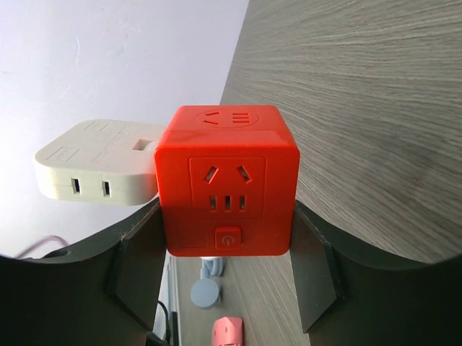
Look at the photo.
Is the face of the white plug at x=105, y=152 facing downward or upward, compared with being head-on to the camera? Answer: Upward
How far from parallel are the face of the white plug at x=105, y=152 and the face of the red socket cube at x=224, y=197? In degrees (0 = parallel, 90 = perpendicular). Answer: 89°
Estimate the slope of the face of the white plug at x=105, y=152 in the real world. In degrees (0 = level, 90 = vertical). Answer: 77°
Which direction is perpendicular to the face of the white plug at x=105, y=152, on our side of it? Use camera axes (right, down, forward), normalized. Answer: [0.10, -0.88, -0.47]
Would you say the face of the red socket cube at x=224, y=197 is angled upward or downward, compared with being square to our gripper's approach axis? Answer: Upward
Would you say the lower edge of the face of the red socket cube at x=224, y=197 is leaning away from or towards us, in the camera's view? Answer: Away from us
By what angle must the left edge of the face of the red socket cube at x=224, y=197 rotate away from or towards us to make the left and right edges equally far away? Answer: Turn it 1° towards us
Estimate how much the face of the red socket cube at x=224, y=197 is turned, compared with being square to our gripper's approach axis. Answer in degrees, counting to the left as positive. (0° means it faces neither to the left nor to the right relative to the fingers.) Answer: -1
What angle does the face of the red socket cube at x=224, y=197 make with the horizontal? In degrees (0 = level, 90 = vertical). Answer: 80°
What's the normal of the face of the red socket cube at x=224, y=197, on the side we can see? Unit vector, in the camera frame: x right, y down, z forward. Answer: [0.01, 0.45, -0.89]
